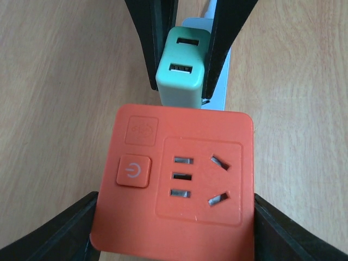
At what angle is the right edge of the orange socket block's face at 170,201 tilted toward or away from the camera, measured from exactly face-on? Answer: toward by 4°
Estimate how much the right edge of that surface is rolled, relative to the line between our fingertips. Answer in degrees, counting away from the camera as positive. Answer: -3
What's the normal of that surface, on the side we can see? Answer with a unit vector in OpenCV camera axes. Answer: (-0.05, -0.35, -0.94)
